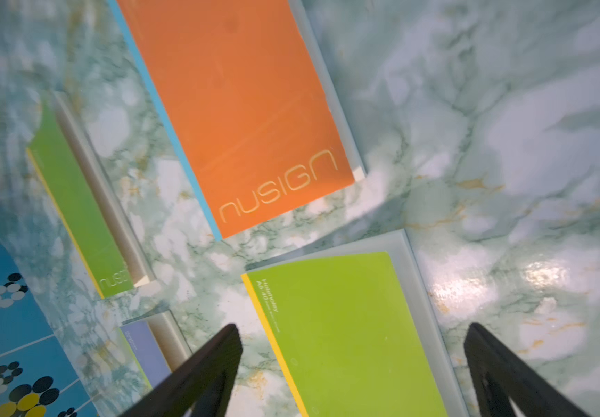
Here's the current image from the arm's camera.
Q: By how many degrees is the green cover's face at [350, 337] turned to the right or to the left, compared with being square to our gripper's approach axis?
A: to the left by 21°
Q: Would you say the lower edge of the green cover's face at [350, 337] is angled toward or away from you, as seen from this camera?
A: away from me
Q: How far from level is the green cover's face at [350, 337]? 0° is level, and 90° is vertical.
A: 0°
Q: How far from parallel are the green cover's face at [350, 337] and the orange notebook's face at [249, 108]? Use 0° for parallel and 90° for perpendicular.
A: 1°
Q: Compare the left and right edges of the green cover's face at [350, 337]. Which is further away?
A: the left edge
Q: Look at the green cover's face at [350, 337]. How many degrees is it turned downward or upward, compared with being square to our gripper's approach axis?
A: upward by 11°
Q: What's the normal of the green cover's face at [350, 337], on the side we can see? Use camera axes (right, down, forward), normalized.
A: x=-0.52, y=0.26, z=-0.81
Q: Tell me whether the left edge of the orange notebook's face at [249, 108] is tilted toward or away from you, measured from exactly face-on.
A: away from me
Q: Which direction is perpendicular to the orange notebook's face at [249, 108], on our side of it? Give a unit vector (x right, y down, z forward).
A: x=-0.53, y=0.28, z=-0.80
